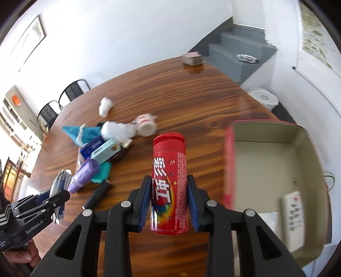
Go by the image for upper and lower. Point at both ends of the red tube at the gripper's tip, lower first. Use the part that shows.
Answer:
(168, 234) and (170, 132)
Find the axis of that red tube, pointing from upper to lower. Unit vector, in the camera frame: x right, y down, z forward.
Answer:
x=-0.01, y=0.88, z=-0.48
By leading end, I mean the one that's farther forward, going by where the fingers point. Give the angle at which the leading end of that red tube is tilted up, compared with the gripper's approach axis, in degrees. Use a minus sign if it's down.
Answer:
50
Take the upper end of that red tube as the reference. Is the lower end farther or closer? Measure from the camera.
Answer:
closer
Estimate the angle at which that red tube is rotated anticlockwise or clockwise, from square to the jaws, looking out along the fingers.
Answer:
clockwise by 1 deg
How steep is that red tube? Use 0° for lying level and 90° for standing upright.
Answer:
11 deg
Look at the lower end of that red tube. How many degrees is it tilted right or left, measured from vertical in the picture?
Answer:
left by 1 deg
